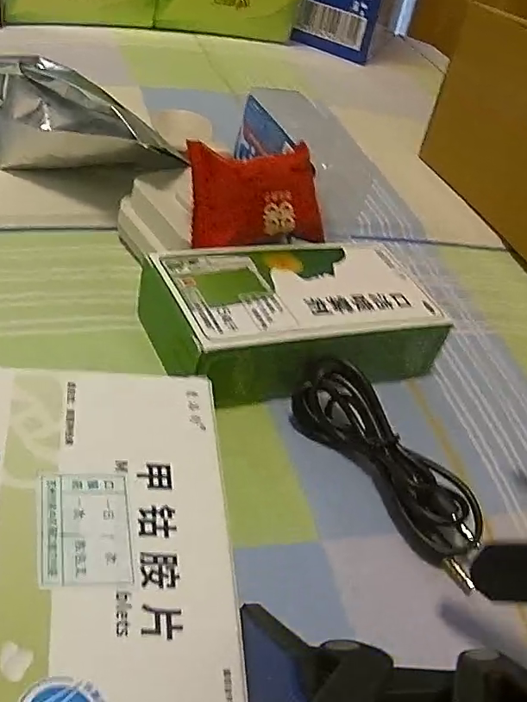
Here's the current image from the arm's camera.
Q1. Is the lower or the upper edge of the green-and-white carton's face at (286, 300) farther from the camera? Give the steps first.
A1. Normal (right, down, forward): (0.26, -0.71, -0.65)
Result: Upper.

